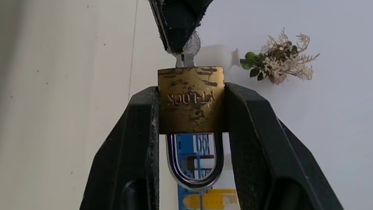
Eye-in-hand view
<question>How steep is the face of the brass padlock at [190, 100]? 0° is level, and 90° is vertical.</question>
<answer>81 degrees.</answer>
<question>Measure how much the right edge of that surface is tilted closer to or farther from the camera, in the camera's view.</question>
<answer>2 degrees closer.</answer>
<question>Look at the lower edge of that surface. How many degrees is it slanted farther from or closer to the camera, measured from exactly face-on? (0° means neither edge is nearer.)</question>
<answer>1 degree farther.</answer>
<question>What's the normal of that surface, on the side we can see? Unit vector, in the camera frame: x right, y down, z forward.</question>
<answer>[-0.05, 0.02, -1.00]</answer>
